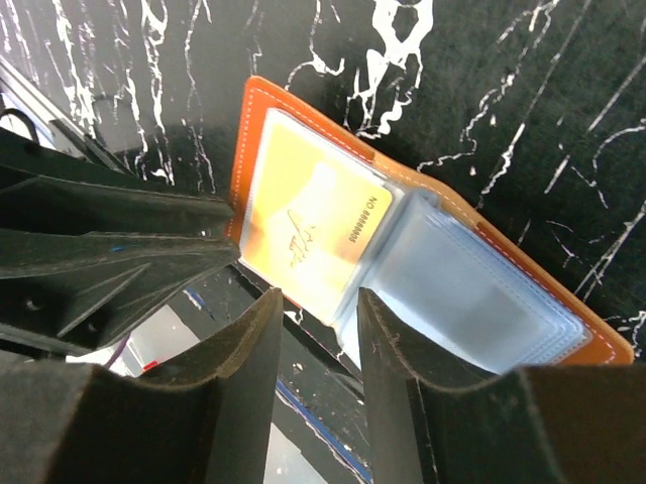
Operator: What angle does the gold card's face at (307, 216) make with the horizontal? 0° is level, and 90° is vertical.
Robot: 9 deg
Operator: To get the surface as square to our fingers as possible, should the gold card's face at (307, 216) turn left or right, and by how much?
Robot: Turn it 34 deg right
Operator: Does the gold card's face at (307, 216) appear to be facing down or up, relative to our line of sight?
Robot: Down
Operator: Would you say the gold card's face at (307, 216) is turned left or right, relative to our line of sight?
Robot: Left
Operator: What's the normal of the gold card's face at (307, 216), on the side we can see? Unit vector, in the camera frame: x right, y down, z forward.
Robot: (-0.55, 0.47, -0.69)
